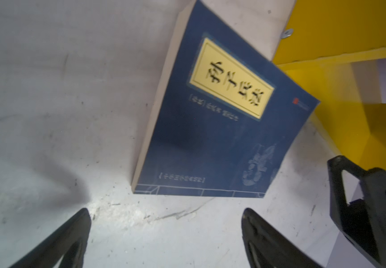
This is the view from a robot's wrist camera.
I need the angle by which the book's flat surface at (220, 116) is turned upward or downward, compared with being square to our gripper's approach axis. 9 degrees upward.
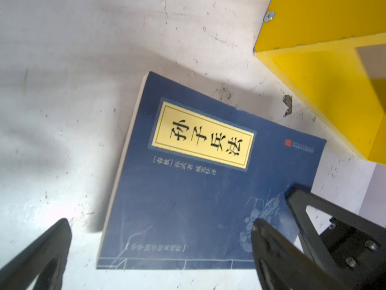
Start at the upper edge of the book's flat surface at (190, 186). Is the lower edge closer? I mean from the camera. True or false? False.
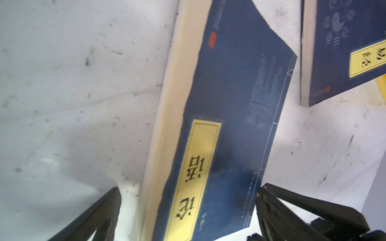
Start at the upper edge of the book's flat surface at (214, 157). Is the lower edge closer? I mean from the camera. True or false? False.
